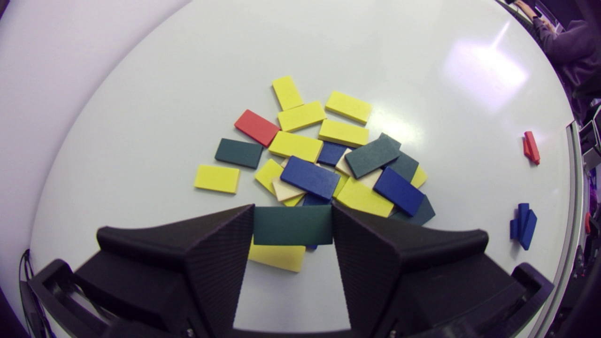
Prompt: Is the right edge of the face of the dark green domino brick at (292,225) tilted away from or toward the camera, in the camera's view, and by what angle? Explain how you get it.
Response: Normal (right, down, forward): x=-0.01, y=-0.16, z=-0.99
Result: 3° toward

